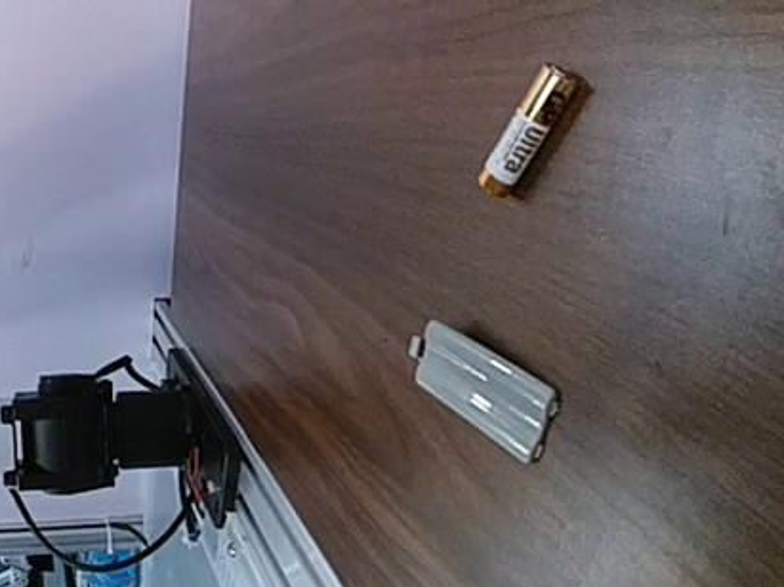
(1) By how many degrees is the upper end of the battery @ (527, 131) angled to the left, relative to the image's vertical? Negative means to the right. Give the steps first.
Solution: Ends: upper (564, 69); lower (489, 192)
Result: -31
